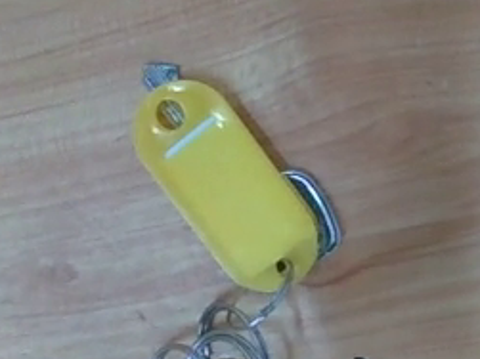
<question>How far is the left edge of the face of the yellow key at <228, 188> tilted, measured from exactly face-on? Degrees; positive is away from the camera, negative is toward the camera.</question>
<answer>16</answer>
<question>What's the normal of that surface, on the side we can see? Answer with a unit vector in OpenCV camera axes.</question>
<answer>[-0.26, 0.13, -0.96]</answer>
